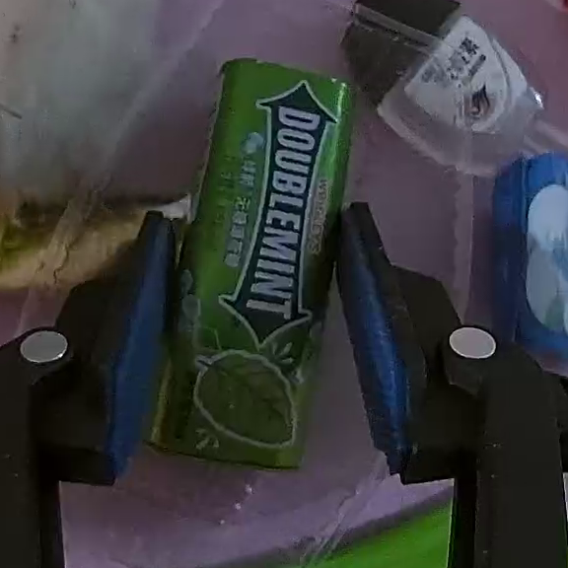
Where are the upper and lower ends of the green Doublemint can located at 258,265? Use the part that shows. 292,66 and 221,461
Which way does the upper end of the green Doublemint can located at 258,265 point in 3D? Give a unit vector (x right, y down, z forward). x=0.16, y=-0.98, z=0.08
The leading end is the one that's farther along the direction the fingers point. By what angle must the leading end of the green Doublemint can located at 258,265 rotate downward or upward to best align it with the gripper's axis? Turn it 53 deg down.
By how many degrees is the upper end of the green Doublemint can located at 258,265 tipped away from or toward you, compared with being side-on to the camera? 7 deg away.
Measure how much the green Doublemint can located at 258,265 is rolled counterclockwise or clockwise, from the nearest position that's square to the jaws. 13 deg CW.
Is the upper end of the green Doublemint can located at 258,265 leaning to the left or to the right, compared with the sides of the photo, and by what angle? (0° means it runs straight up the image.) 10 deg right.
